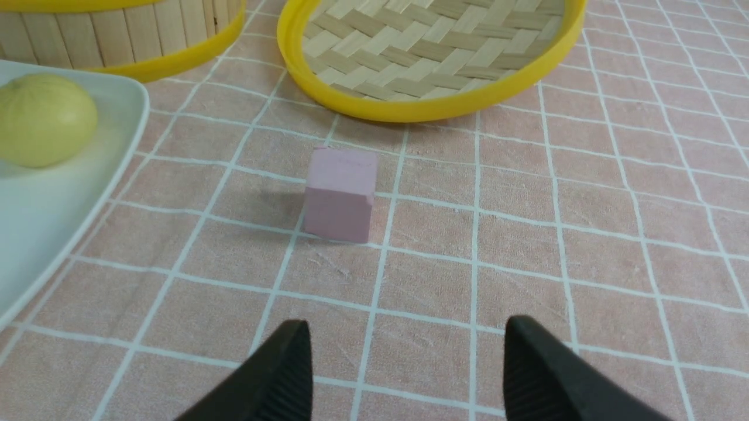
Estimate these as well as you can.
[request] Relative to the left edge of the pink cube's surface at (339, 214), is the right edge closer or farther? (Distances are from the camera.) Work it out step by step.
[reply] Normal (right, down, forward): x=-0.13, y=0.68, z=-0.72
Result: Closer
